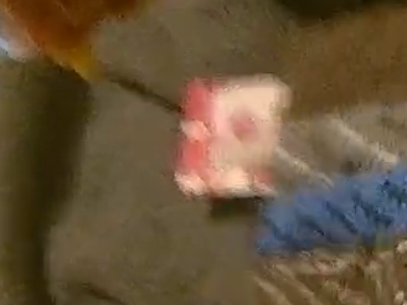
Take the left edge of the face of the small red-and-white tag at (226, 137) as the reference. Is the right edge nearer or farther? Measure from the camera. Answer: Nearer
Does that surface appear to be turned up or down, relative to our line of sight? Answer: Up
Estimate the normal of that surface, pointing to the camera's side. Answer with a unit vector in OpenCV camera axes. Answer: (-0.60, -0.30, -0.75)
